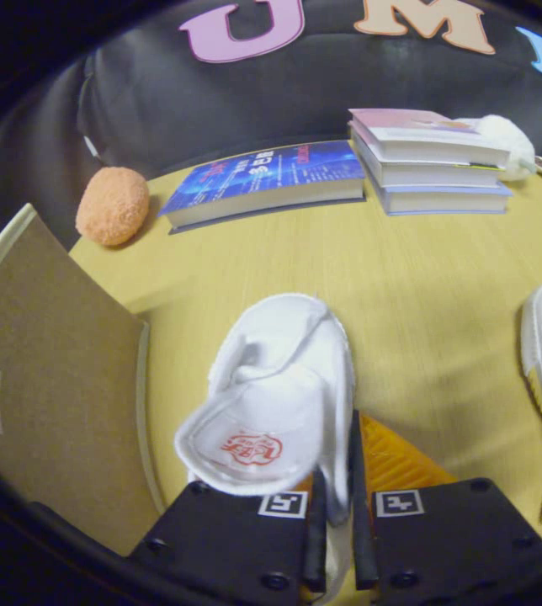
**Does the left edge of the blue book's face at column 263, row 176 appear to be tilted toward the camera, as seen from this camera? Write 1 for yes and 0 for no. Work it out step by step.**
Normal (right, down, forward): (-0.27, -0.54, -0.80)
Result: 0

